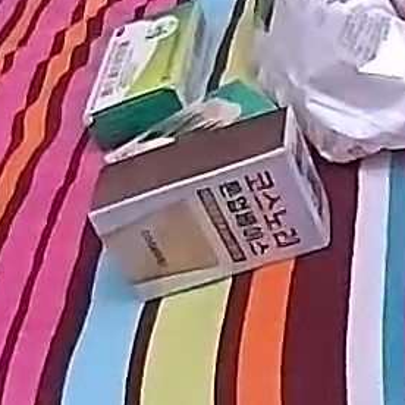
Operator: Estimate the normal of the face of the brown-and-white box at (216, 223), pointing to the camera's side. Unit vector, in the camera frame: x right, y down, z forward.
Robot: [-0.09, 0.61, -0.79]
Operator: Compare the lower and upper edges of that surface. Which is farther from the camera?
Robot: the lower edge
